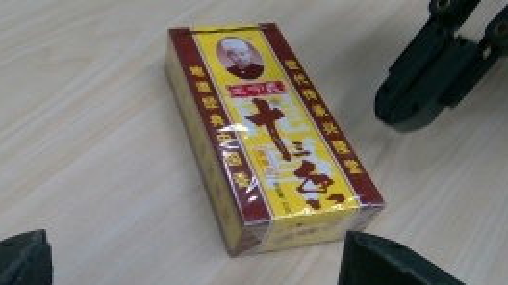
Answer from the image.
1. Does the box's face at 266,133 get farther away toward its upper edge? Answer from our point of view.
yes
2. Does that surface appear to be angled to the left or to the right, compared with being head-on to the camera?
right
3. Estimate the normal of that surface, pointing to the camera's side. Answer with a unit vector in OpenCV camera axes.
[0.23, -0.69, -0.69]
